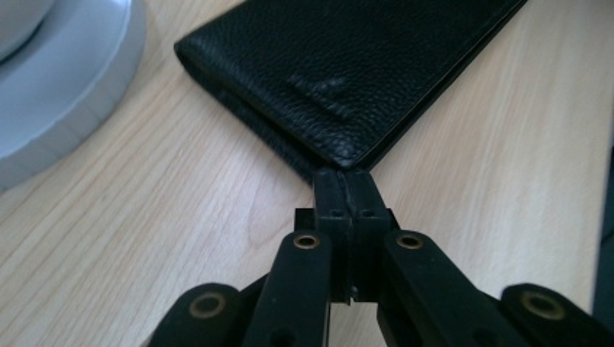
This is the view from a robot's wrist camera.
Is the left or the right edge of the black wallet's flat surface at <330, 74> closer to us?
The left edge.
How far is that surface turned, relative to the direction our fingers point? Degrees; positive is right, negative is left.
9
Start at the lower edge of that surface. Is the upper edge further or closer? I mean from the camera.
Further.
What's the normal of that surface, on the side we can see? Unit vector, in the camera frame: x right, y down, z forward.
[0.12, -0.38, -0.92]
